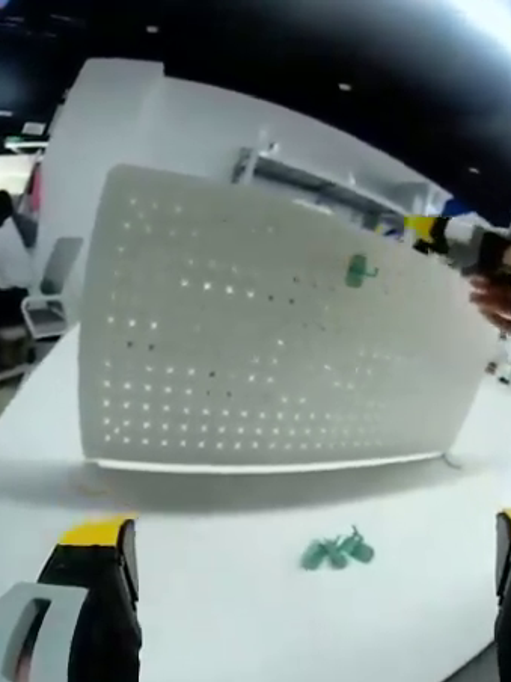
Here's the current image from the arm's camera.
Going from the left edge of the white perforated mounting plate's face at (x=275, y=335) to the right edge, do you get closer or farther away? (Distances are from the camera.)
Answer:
farther away
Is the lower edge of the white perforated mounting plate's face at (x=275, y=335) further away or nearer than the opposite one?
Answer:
further away
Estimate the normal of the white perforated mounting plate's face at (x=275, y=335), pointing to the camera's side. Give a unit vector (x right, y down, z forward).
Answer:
[0.26, 0.31, -0.91]
